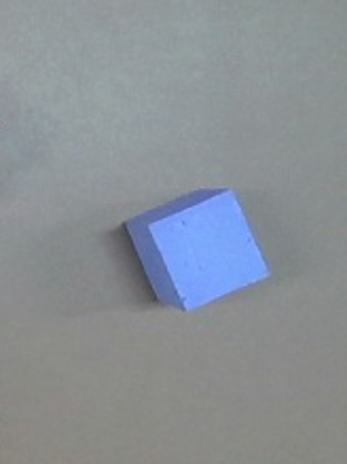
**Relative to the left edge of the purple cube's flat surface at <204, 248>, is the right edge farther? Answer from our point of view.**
Yes

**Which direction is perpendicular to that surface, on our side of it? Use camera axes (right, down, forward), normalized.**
[0.28, 0.04, -0.96]

